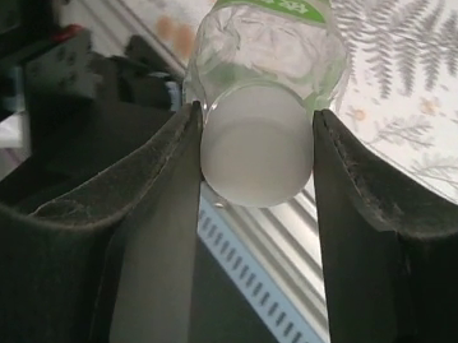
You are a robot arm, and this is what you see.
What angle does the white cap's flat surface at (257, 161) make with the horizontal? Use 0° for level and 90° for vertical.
46 deg.
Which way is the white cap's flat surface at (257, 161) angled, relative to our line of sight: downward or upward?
Down.
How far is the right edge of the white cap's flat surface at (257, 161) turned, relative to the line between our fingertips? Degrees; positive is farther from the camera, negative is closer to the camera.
3
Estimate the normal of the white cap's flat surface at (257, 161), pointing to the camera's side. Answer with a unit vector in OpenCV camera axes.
[-0.02, 0.43, -0.90]
